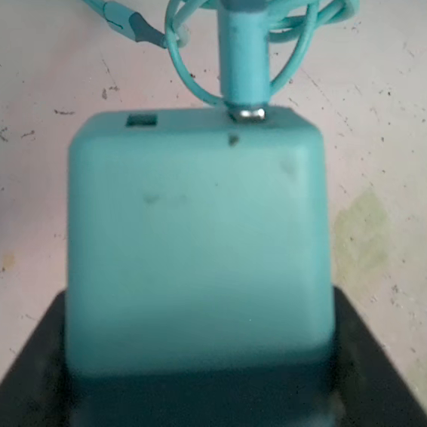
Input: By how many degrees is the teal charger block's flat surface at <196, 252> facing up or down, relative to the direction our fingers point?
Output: Up by 33 degrees
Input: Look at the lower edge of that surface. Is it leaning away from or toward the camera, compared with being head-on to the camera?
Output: Away
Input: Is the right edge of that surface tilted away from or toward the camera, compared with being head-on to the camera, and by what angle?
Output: Away by 4 degrees
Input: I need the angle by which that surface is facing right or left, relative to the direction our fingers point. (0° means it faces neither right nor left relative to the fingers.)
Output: Right by 4 degrees
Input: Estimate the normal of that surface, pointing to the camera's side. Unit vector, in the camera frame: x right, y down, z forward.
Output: x=0.11, y=0.23, z=-0.97
